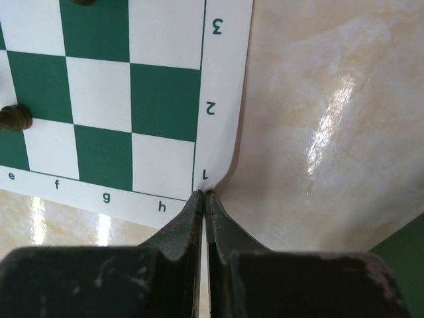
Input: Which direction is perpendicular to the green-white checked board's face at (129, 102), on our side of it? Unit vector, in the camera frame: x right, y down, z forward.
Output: (-0.21, 0.35, -0.91)
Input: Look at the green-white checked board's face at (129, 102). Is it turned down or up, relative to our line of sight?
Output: Down
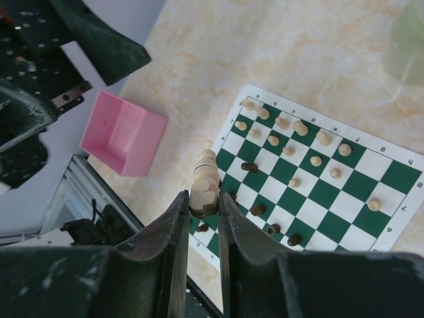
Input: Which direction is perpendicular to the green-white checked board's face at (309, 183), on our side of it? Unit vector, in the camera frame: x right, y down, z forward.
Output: (-0.49, -0.11, -0.86)
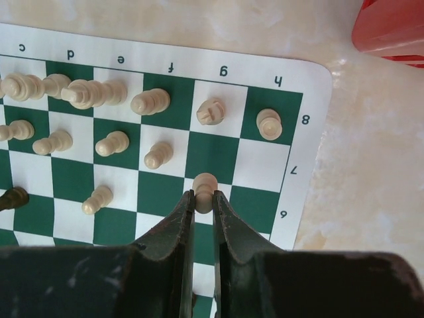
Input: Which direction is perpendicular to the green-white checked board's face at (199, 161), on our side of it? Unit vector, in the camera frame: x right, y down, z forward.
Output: (-0.10, 0.27, -0.96)
